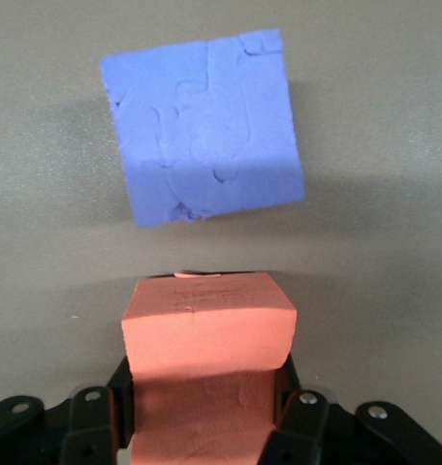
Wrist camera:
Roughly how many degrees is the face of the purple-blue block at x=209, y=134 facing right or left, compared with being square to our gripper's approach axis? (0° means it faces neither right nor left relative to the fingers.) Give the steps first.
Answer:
Normal (right, down, forward): [0.04, 0.14, -0.99]
Fingers: [0.04, -0.08, 1.00]
Result: 4° right
